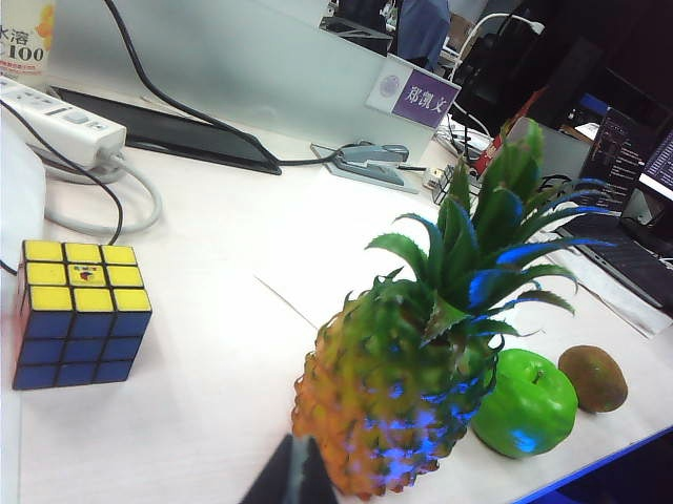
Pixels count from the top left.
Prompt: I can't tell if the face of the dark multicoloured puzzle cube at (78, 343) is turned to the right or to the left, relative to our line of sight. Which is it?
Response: To the right.

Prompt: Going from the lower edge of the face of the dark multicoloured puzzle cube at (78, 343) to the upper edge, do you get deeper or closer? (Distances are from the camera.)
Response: Closer.

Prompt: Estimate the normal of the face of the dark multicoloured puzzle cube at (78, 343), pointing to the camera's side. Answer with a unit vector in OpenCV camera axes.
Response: (0.44, 0.61, -0.65)

